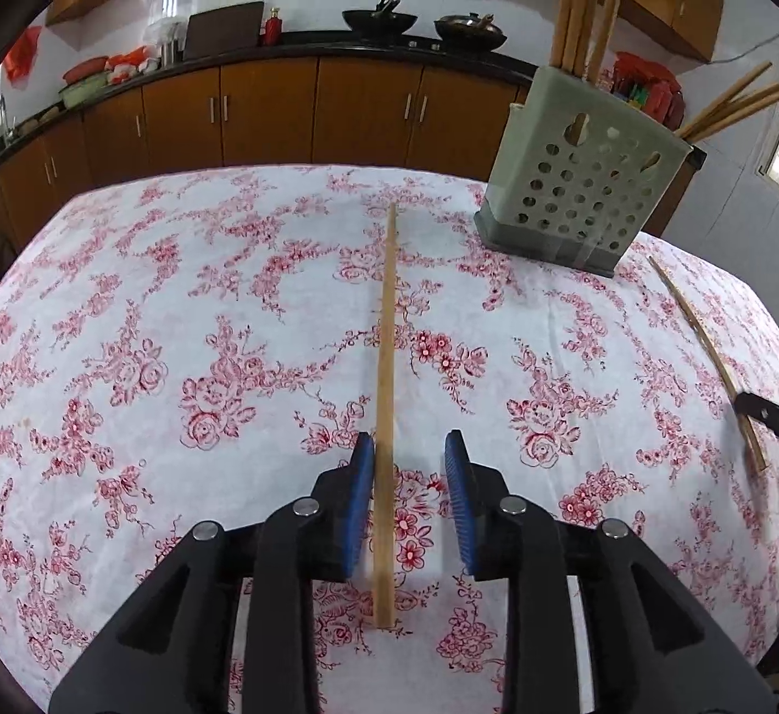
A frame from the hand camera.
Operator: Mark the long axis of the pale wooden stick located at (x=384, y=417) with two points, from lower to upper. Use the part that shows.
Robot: (x=384, y=628) and (x=392, y=202)
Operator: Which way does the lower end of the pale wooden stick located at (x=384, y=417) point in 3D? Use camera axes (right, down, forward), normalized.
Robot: x=-0.02, y=0.79, z=-0.62
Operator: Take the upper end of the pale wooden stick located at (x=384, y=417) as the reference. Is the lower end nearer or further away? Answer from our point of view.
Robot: nearer
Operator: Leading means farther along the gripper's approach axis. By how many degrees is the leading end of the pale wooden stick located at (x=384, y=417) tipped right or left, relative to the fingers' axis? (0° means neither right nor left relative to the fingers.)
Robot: 1° left
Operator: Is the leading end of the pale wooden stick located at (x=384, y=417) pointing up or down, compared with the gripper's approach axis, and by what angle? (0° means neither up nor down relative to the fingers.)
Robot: 36° up
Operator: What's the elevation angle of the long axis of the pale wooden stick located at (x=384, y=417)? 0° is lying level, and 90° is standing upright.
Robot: 0°
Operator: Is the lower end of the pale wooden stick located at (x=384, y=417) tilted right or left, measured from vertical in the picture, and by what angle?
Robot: 1° left
